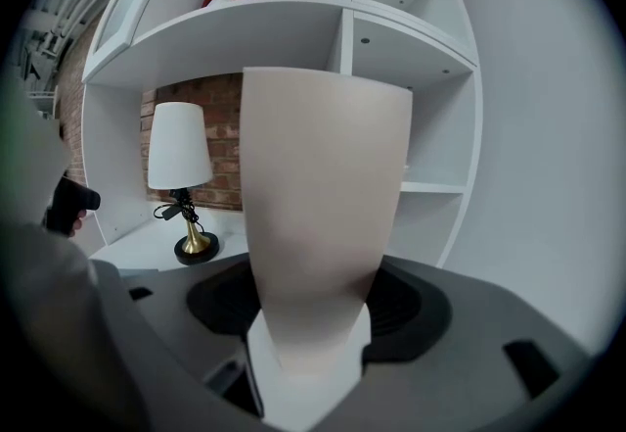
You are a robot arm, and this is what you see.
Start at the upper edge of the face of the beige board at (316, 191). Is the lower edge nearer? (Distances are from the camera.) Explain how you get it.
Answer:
Normal (right, down, forward): x=0.06, y=0.46, z=-0.89
Result: No.
